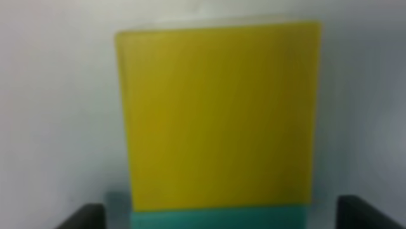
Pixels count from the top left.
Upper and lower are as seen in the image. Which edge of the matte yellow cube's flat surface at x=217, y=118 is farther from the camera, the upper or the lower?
Lower

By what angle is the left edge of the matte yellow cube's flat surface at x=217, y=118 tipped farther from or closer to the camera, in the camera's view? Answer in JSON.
{"direction": "closer", "degrees": 4}

